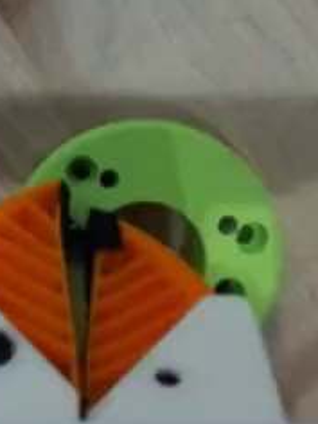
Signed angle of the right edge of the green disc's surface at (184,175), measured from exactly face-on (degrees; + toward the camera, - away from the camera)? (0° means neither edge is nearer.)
-12
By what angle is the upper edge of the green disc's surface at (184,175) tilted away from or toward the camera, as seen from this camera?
away by 5 degrees
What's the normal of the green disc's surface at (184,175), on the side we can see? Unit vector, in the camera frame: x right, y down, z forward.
[0.17, -0.04, -0.99]
